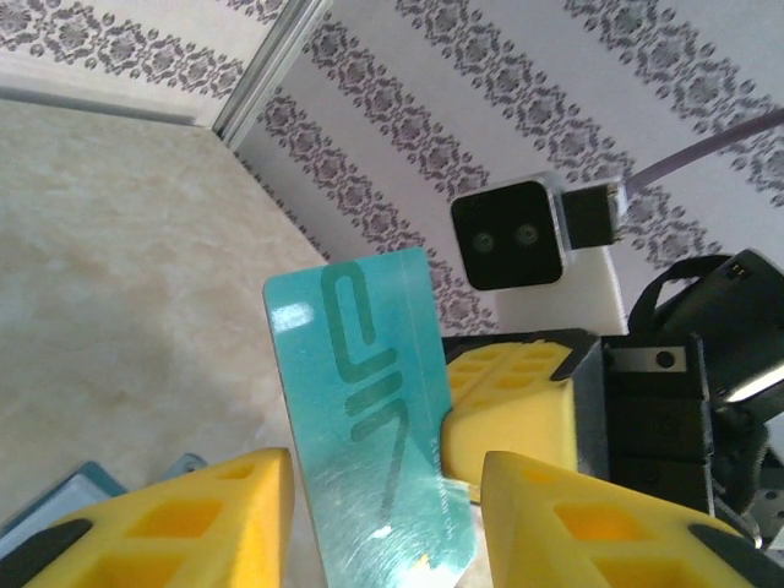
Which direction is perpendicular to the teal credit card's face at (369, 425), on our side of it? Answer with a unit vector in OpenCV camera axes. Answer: (0.78, -0.07, -0.62)
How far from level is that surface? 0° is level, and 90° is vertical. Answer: 36 degrees
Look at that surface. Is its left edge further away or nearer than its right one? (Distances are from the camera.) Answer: nearer
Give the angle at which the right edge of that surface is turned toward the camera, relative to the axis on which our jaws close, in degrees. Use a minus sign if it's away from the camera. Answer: -51
